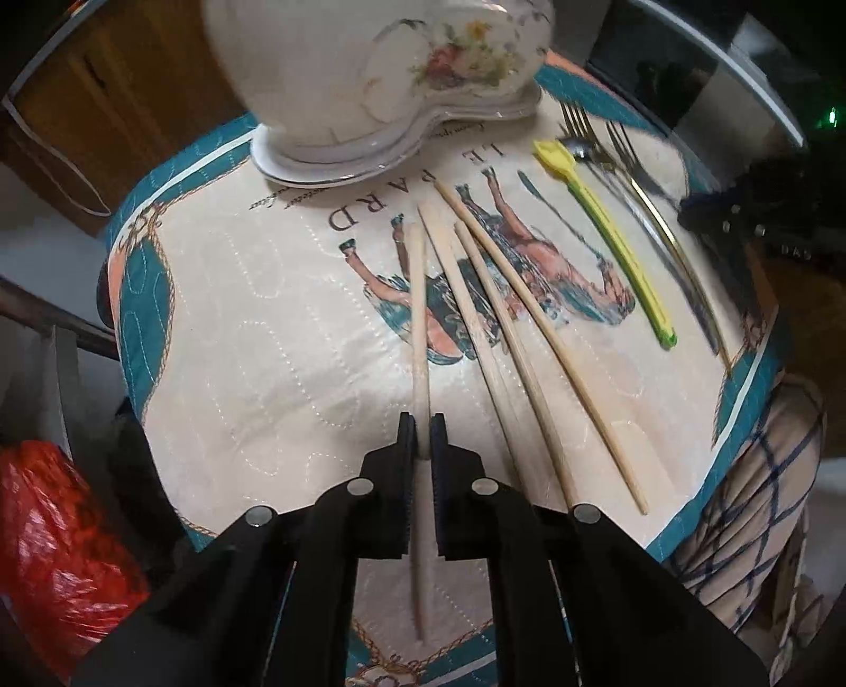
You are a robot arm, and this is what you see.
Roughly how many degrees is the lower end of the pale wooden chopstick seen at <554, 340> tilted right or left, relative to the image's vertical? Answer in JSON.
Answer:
{"direction": "right", "degrees": 32}
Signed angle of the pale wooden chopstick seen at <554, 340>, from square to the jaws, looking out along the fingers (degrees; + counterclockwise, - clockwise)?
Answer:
34
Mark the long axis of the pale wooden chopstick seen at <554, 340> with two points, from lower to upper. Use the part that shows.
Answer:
<643, 515> and <436, 179>
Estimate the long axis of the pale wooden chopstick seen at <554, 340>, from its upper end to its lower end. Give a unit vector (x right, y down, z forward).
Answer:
x=0.50, y=0.84, z=-0.19
